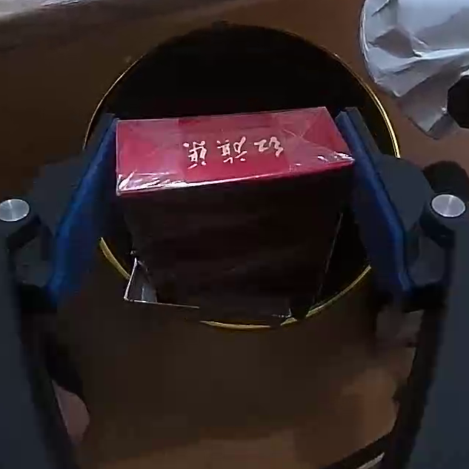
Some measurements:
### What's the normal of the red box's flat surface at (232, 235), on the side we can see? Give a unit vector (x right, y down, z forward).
x=0.15, y=0.83, z=-0.53

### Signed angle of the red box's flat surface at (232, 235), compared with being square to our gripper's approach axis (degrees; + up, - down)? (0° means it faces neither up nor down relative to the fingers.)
-13

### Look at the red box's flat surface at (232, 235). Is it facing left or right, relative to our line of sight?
Right

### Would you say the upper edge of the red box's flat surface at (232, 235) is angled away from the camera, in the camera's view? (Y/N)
N

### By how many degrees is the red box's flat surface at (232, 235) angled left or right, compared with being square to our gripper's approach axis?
7 degrees right

